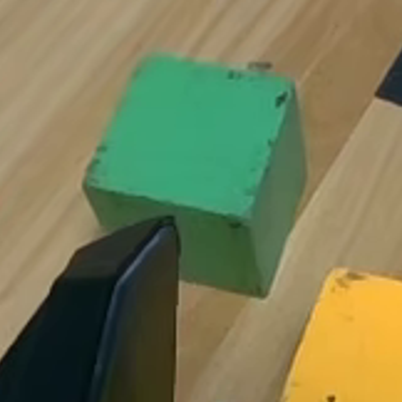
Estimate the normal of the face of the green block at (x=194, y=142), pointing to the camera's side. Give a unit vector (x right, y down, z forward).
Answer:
[-0.15, -0.52, -0.84]
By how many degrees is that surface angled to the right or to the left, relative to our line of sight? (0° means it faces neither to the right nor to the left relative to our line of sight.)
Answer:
To the left by 11°
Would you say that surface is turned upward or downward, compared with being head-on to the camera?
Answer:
Upward
